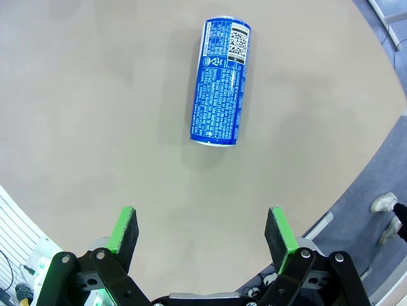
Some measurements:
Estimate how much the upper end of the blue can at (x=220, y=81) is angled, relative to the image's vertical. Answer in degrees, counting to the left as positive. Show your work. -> Ends: upper (x=227, y=16); lower (x=213, y=145)
Result: -6
